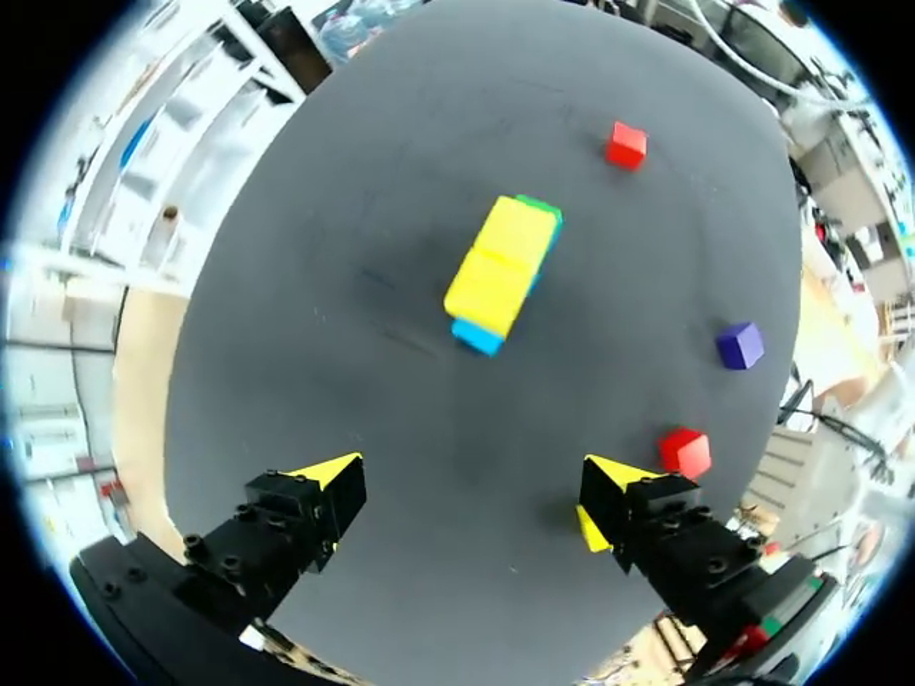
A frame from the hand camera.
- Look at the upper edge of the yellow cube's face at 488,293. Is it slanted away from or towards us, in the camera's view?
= Away
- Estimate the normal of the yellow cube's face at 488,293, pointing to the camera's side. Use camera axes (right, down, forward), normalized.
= x=-0.12, y=-0.08, z=-0.99
